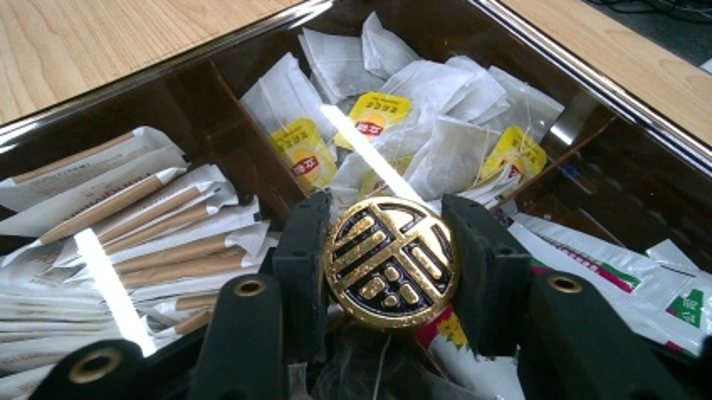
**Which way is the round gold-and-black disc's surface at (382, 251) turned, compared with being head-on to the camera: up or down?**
Up

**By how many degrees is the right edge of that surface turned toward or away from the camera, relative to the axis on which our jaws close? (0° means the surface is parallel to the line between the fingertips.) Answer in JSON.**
{"direction": "toward", "degrees": 2}

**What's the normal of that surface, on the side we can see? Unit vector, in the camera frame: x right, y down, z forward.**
(-0.02, -0.33, -0.94)

